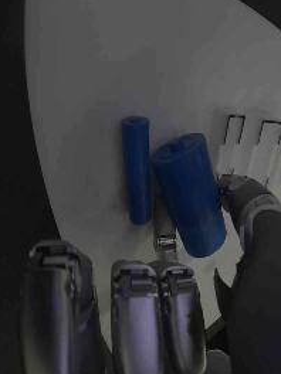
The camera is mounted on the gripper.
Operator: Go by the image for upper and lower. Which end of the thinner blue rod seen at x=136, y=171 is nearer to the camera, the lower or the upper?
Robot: Upper.
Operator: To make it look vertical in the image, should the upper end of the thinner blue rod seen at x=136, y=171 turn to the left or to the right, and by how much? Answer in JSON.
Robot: {"turn": "right", "degrees": 4}
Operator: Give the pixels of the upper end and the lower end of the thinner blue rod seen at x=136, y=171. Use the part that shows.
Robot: x=133, y=116 and x=141, y=225
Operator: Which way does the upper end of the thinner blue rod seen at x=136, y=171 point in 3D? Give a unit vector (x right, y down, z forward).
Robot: [-0.09, -0.86, -0.50]
